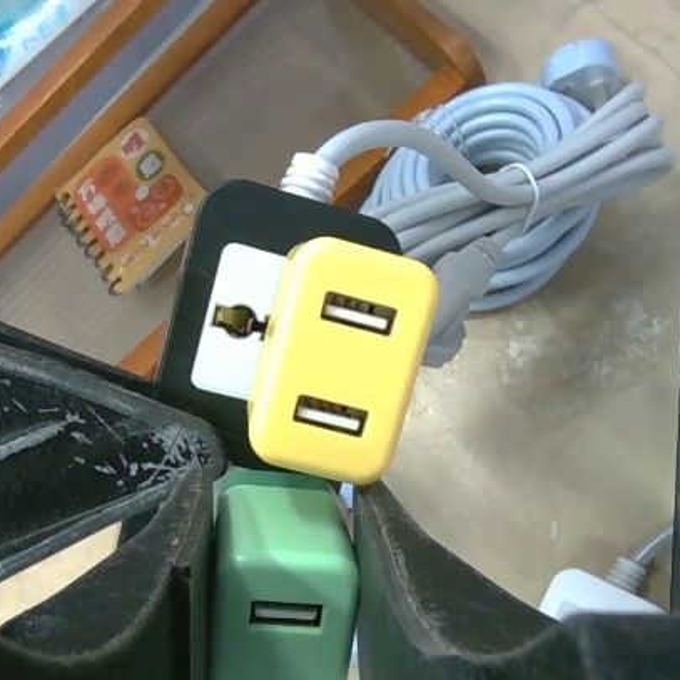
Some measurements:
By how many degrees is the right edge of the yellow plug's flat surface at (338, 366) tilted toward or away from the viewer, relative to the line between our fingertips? Away from the viewer by 1°
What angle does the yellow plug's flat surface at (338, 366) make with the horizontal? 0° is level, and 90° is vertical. 30°
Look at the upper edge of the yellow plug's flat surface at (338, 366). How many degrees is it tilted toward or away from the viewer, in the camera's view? 0°
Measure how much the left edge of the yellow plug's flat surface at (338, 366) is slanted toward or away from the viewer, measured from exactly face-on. Toward the viewer by 5°
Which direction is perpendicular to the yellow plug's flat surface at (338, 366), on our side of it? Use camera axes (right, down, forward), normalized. [0.08, -0.04, -1.00]
